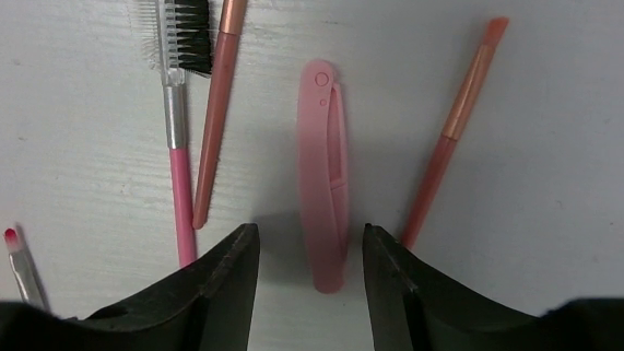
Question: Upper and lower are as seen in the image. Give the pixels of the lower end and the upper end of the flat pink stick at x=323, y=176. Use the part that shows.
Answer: x=330, y=293 and x=316, y=60

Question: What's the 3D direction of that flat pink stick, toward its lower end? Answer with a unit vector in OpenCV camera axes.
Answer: [0.07, 0.96, 0.29]

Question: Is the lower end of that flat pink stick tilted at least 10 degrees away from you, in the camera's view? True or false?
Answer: True.

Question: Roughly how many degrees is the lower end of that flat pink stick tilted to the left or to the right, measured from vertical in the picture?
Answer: To the right by 3 degrees.

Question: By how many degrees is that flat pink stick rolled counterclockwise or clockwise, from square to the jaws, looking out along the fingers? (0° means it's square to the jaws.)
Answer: Counterclockwise by 4 degrees.

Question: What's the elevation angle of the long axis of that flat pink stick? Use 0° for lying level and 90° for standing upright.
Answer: 1 degree.

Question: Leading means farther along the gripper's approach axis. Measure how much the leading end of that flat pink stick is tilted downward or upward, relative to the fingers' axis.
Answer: Upward by 57 degrees.

